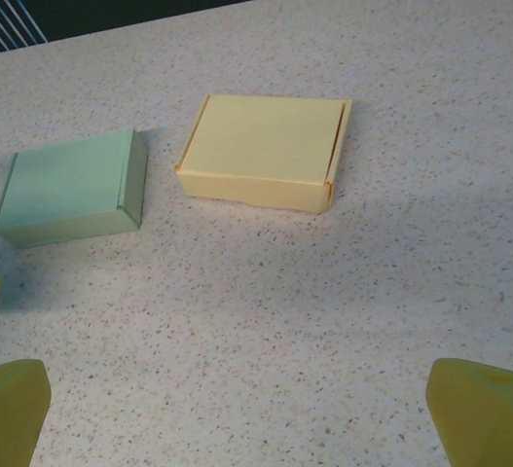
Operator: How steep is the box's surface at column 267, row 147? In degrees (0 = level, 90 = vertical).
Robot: 1 degree
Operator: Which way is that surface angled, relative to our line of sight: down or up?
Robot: up
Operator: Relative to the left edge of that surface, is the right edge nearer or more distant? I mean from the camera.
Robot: nearer
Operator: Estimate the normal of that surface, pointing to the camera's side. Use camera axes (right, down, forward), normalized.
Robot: x=-0.17, y=-0.46, z=-0.87
